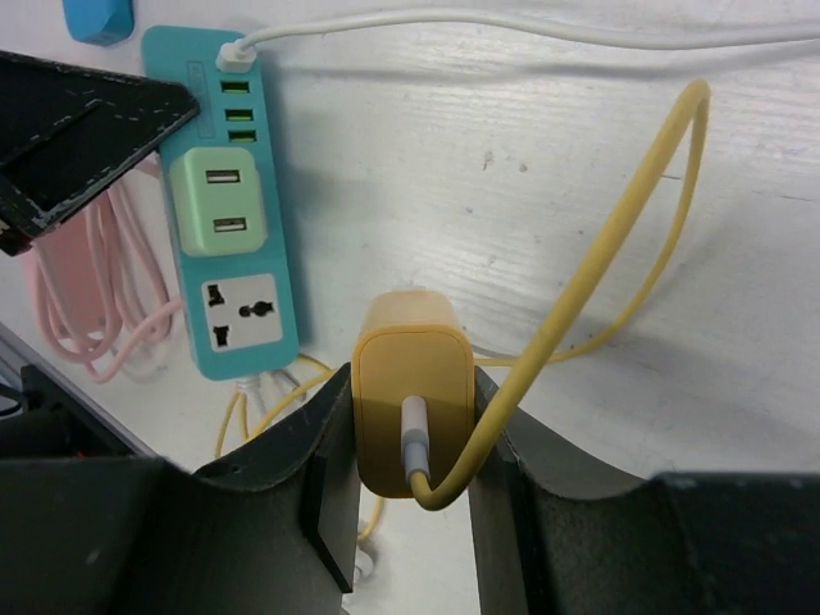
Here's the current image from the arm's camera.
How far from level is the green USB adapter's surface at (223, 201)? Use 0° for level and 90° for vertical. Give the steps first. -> Normal (right, down, forward): [0.51, 0.08, -0.85]
Up: [-0.58, 0.19, -0.79]
Result: 67°
